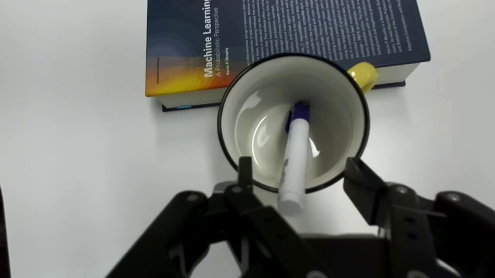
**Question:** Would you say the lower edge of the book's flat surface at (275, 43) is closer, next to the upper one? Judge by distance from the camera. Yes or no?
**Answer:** Yes

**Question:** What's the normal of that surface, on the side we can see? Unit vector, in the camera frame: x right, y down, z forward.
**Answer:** (-0.15, -0.24, -0.96)

